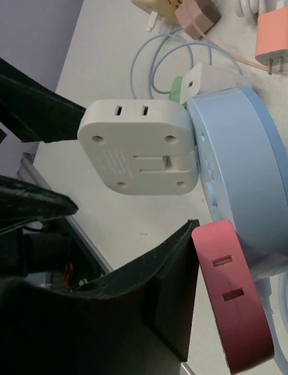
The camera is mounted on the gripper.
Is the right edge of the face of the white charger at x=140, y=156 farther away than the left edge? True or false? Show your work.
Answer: Normal (right, down, forward): (-0.20, 0.78, -0.59)
Result: false
